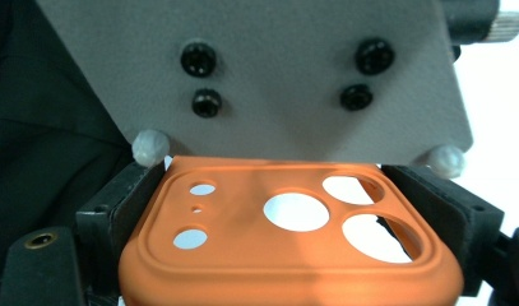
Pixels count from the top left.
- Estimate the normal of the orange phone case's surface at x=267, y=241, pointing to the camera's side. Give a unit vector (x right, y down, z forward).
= (0.01, -0.86, -0.51)
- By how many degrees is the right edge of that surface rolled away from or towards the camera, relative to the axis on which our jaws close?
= towards the camera by 1°
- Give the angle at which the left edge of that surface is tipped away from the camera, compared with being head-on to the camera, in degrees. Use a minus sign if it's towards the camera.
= -3
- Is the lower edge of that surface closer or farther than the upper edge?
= closer
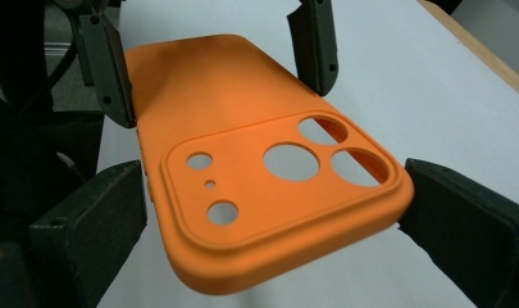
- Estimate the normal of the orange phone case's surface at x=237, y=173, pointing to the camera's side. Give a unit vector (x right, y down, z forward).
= (0.02, -0.77, -0.64)
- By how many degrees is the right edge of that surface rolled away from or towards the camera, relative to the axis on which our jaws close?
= towards the camera by 1°
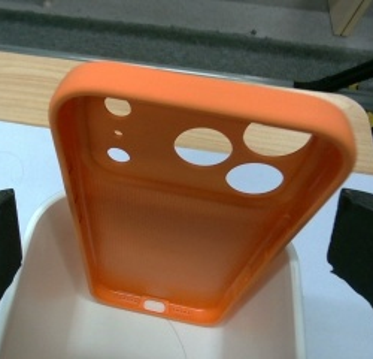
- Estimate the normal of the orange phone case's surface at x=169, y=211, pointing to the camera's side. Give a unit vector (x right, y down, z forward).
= (-0.12, 0.74, -0.66)
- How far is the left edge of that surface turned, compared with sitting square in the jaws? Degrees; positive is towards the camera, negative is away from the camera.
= -12
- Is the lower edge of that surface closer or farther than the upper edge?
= farther
